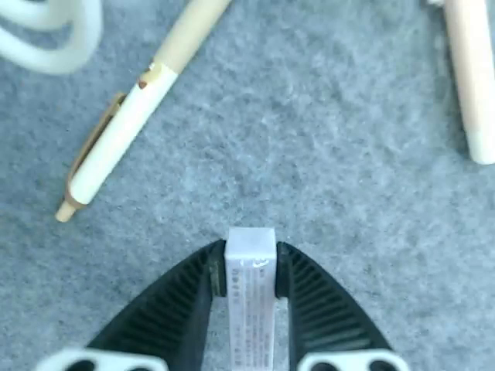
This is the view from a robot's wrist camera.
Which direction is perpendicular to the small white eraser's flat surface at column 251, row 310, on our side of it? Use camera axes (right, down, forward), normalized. [0.03, 0.45, -0.89]
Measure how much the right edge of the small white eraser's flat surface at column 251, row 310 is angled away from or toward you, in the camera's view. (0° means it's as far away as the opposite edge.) Away by 3°
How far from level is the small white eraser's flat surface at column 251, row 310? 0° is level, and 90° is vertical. 11°
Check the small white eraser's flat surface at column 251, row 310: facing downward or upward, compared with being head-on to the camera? Down
